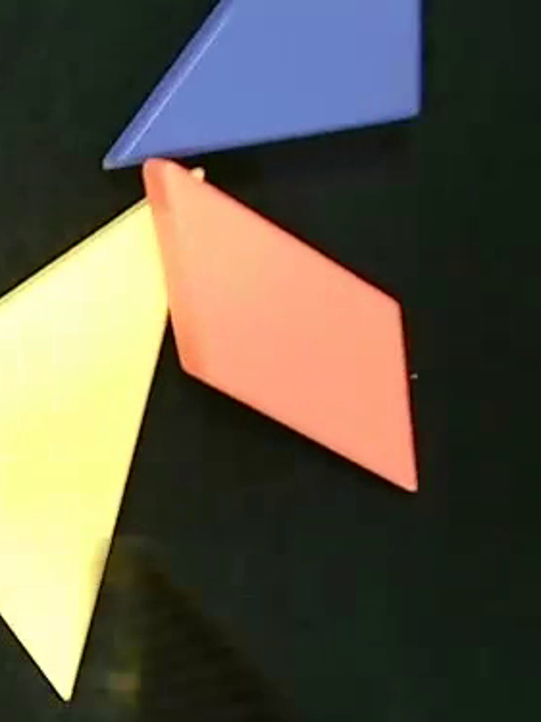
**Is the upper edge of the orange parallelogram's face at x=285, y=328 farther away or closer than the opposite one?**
closer

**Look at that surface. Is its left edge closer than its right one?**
yes

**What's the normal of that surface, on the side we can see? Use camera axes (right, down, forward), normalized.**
[0.38, 0.16, -0.91]

